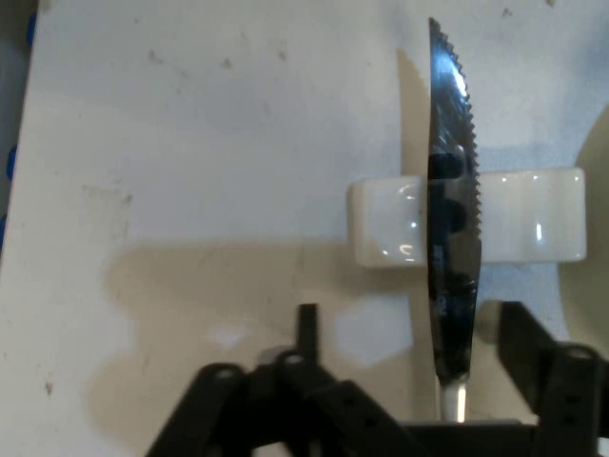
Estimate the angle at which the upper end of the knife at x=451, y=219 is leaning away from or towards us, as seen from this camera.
3° towards
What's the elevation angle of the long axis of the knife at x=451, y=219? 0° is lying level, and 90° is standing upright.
3°
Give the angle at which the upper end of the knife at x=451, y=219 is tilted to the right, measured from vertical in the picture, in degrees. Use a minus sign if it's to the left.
-1
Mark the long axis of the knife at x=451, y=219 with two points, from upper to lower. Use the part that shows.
x=448, y=16 and x=456, y=420
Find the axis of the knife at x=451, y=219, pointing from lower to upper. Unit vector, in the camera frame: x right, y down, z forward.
x=-0.03, y=-1.00, z=-0.05
